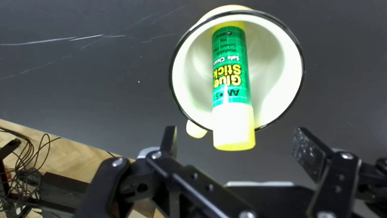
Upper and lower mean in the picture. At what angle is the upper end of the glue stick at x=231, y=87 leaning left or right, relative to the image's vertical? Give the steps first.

Ends: upper x=228, y=21; lower x=235, y=150
Result: 3° left

